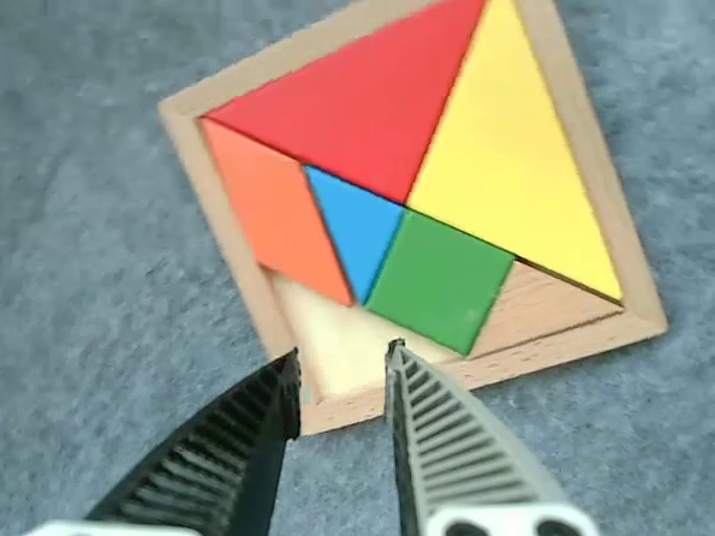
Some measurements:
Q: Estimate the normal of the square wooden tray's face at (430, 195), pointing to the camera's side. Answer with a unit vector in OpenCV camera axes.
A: (-0.13, 0.14, -0.98)
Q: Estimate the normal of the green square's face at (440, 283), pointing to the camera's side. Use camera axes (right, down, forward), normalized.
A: (-0.13, 0.14, -0.98)
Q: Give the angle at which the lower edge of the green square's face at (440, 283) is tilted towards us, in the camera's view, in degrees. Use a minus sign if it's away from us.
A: -9
